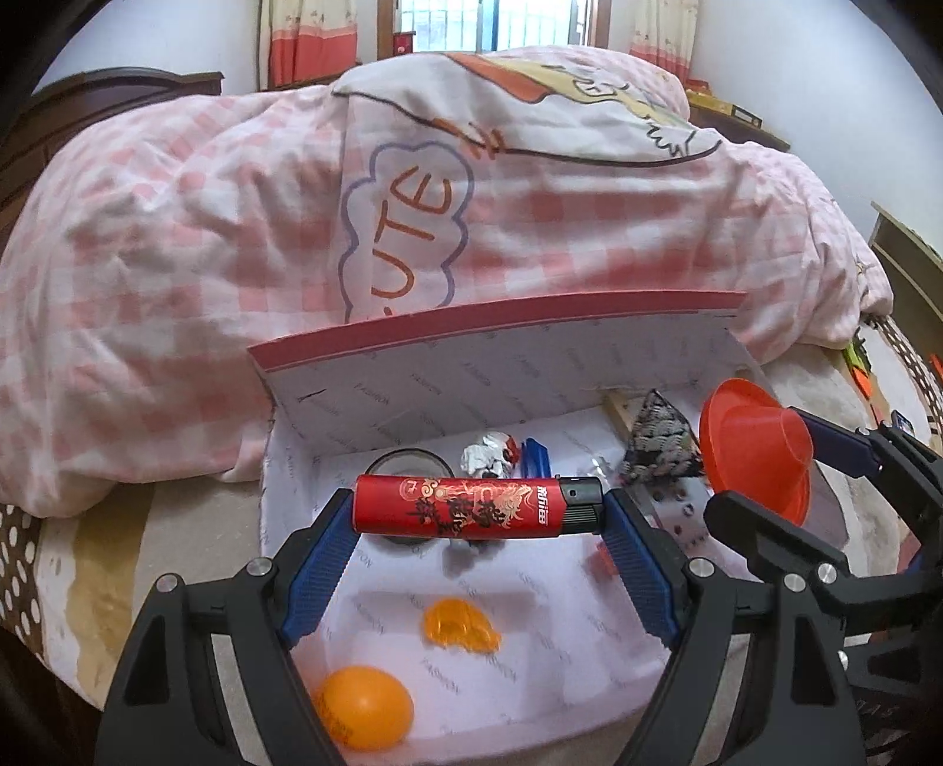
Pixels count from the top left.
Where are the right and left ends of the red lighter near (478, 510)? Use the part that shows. (604, 506) and (352, 504)
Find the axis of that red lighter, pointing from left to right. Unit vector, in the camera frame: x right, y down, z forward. x=1.00, y=0.03, z=0.04
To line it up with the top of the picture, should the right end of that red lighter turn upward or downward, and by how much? 0 degrees
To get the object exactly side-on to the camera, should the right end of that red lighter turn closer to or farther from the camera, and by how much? turn it 4 degrees closer to the camera
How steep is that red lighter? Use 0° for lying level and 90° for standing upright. 2 degrees
